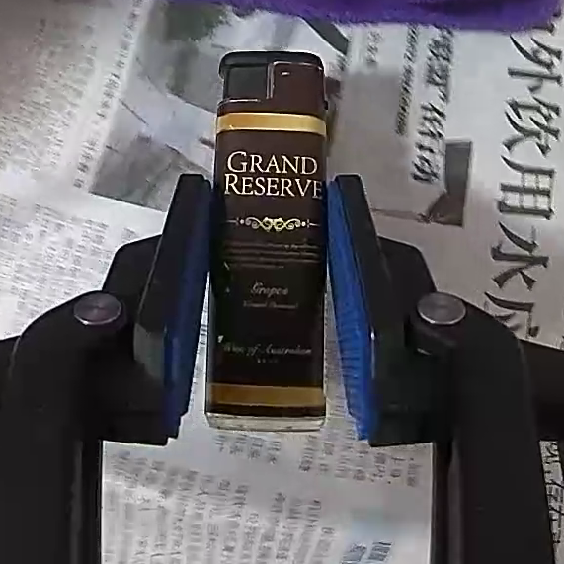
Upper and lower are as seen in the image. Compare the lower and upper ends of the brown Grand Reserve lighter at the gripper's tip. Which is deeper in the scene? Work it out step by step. Ends: upper (275, 51); lower (265, 428)
Axis, lower to upper (right, down, forward): x=0.02, y=-0.99, z=0.11
Result: upper
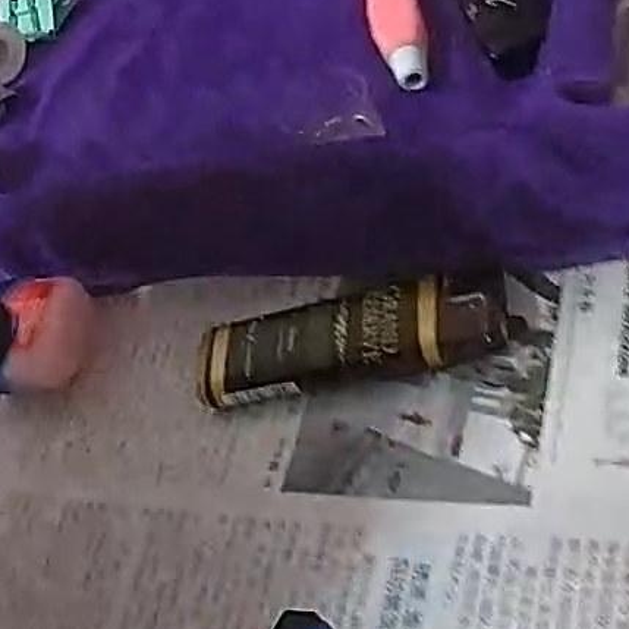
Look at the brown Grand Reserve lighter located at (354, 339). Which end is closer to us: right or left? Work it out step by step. Ends: right (514, 310); left (195, 371)
Axis, left to right (right, down, forward): x=0.91, y=-0.18, z=-0.36
Result: right
